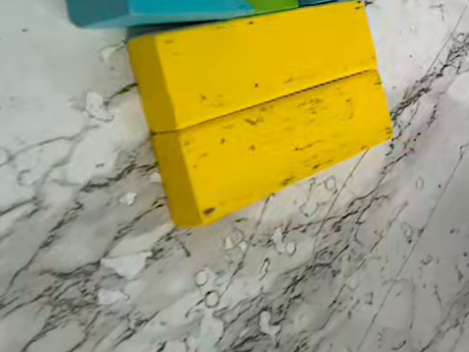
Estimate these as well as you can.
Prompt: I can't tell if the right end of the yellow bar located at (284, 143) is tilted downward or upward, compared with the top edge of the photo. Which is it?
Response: Up.

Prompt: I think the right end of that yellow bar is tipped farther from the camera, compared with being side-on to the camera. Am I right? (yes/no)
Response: Yes.

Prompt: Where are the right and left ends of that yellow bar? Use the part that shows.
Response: (387, 100) and (163, 193)

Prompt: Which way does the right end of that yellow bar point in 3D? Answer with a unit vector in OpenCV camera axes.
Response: x=0.77, y=-0.32, z=0.56

